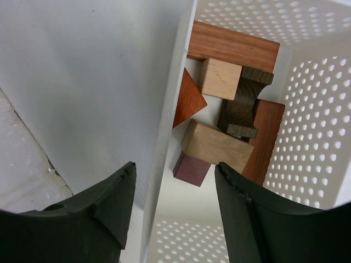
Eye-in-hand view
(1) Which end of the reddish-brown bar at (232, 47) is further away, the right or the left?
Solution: right
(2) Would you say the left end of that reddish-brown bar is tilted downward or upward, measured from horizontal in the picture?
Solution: up
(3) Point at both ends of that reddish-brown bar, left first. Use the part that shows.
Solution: (190, 39) and (277, 57)
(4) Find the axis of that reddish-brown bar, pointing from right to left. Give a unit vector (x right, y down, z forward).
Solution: [-0.98, -0.13, -0.14]
